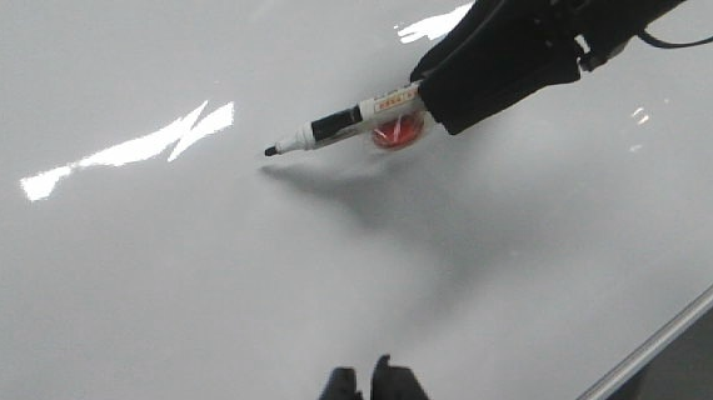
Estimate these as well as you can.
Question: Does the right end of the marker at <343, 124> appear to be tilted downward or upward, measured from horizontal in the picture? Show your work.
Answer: Ends: right <422, 95>; left <265, 153>
Result: Up.

